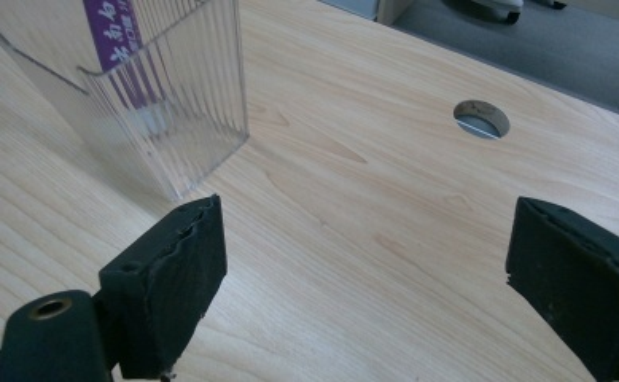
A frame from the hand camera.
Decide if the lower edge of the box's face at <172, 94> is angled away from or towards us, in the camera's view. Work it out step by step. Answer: Normal (right, down, forward): (0.82, 0.51, -0.28)
Result: Away.
